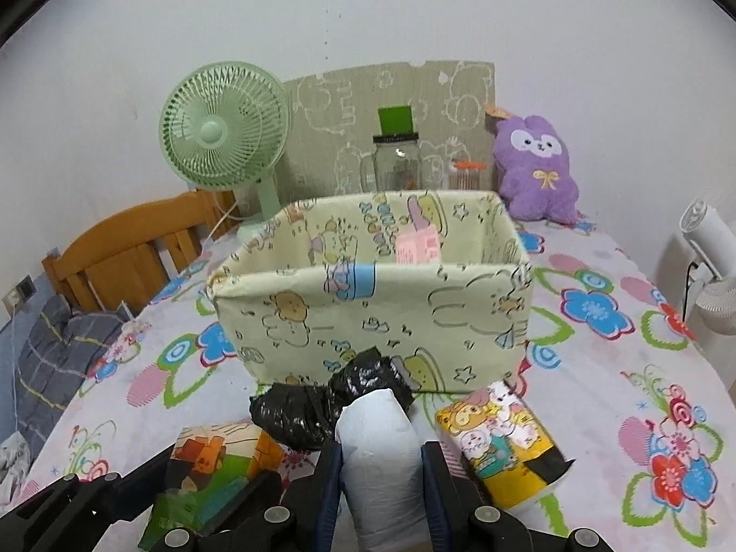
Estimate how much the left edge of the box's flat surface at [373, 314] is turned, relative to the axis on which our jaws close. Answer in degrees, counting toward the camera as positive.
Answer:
-7
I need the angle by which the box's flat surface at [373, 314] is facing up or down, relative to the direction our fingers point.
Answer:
down by 31°
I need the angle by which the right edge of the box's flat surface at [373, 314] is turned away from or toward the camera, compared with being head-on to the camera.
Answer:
toward by 10°
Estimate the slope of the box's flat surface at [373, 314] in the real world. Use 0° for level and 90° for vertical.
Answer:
89°
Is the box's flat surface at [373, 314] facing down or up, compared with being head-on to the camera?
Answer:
down
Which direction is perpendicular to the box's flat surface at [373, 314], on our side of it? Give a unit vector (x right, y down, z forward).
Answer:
[-0.16, 0.50, -0.85]
